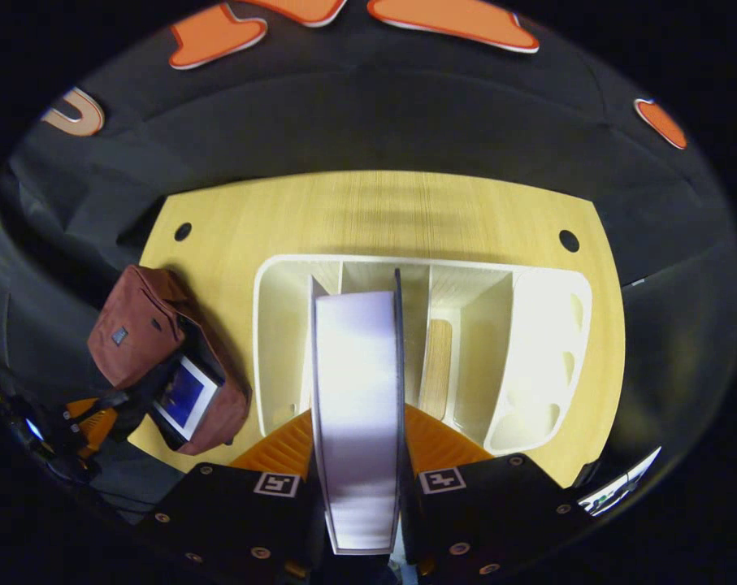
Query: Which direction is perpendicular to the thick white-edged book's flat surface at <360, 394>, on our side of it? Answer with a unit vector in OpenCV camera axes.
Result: [0.00, -0.28, -0.96]
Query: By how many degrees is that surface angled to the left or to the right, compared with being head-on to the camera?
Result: 2° to the left
